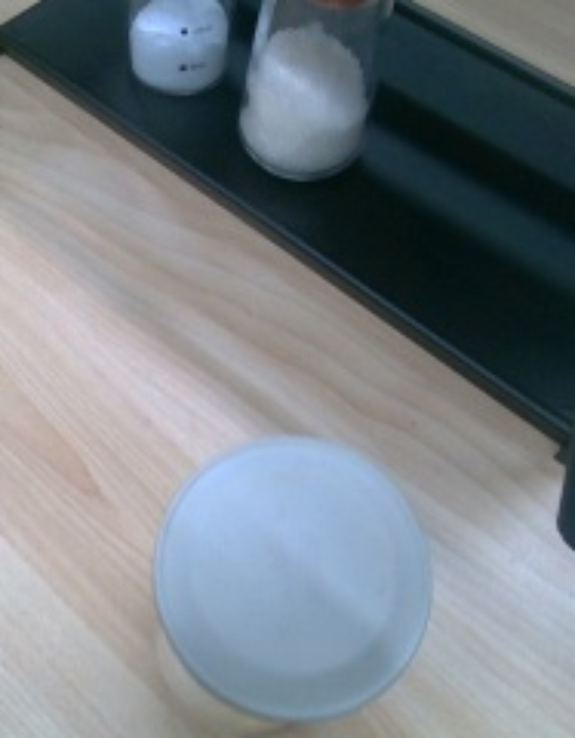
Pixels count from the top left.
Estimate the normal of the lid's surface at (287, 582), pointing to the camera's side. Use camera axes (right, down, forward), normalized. (0.10, -0.39, -0.92)
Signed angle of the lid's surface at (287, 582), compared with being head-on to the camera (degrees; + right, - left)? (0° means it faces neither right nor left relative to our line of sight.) 6
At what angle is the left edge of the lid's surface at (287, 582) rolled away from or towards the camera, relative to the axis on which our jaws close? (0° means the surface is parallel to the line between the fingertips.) 0°.
